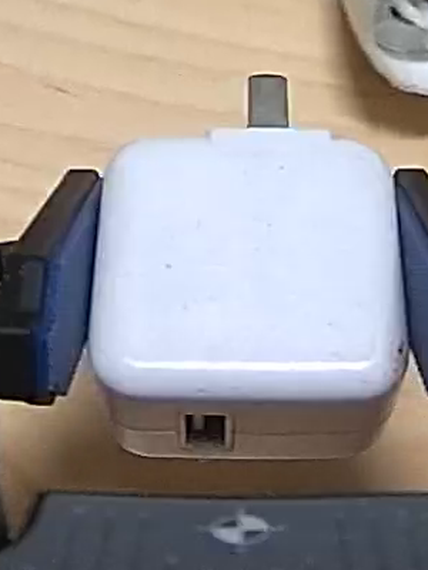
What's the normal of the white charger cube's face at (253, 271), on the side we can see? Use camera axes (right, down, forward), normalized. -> [-0.06, -0.53, -0.85]
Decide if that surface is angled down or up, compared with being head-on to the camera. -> up
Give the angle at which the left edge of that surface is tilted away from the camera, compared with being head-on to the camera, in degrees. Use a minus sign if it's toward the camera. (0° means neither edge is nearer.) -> 2
